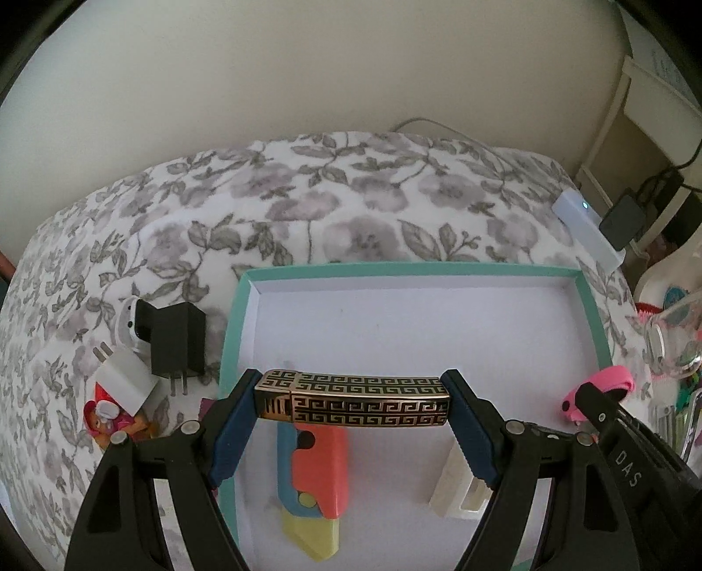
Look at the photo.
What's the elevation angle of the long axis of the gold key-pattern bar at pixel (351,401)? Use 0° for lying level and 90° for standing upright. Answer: 0°.
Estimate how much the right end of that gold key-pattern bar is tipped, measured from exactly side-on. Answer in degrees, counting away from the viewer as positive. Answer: -2
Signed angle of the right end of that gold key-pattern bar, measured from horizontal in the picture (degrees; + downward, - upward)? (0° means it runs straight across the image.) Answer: 3
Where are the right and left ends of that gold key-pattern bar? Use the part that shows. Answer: (450,401) and (254,392)
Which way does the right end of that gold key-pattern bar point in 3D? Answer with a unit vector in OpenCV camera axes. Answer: x=1.00, y=0.03, z=-0.05
